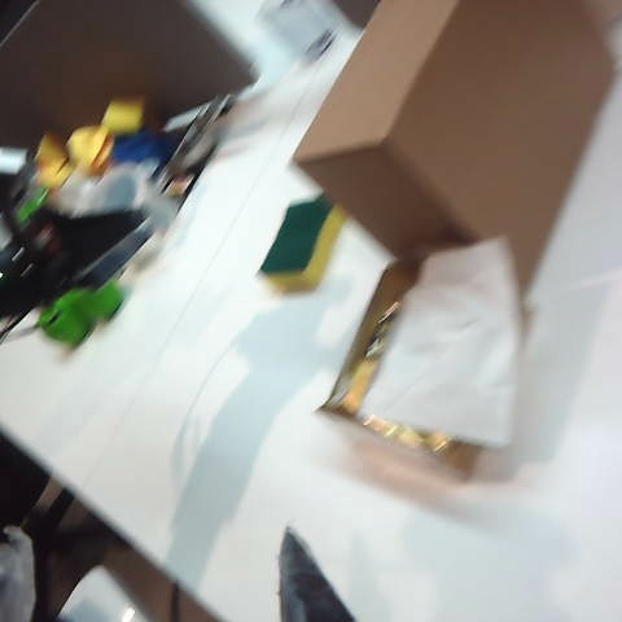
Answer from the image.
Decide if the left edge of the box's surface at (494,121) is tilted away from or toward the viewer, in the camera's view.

Toward

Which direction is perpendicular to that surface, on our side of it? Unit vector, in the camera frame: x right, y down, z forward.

(0.64, 0.06, -0.76)

